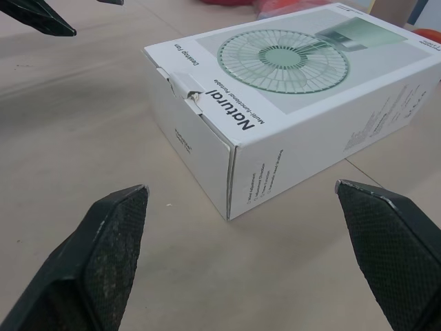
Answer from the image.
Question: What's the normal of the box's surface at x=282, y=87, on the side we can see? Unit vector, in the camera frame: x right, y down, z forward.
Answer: [0.01, -0.66, -0.75]

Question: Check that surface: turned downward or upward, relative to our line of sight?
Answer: Up

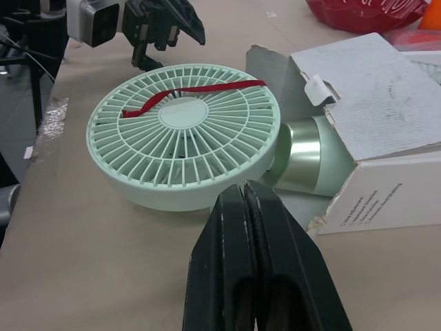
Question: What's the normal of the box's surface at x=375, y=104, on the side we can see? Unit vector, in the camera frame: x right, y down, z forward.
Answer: [-0.22, -0.68, -0.70]

